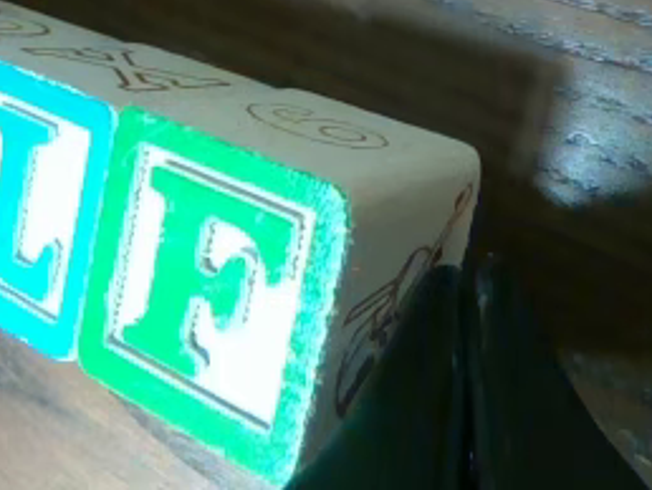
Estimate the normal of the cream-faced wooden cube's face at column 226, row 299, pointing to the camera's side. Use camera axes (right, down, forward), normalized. [-0.51, 0.18, -0.84]
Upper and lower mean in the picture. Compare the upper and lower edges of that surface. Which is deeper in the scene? lower
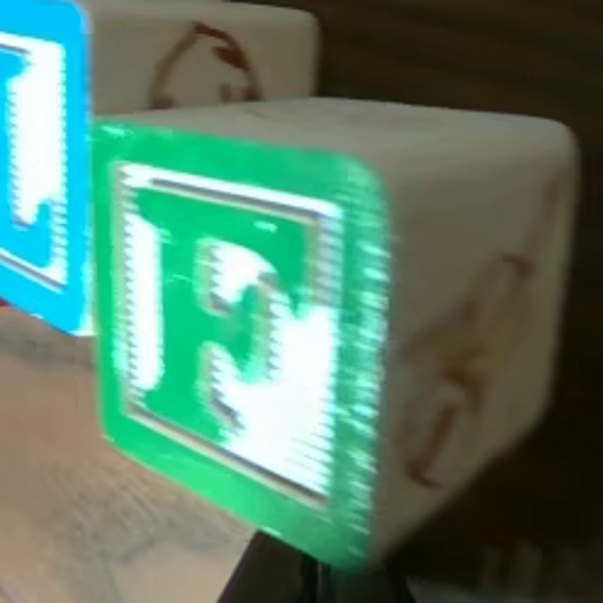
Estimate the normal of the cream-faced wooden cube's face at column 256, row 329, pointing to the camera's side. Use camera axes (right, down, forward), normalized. [-0.60, 0.22, -0.77]
